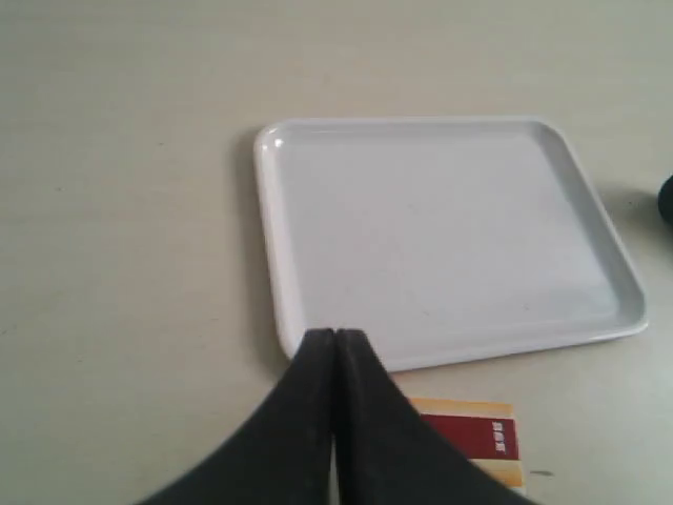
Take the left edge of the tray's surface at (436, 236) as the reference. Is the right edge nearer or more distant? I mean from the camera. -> more distant
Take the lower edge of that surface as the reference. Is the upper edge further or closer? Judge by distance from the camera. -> further
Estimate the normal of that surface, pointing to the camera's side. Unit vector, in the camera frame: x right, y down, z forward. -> (0.20, -0.49, -0.85)
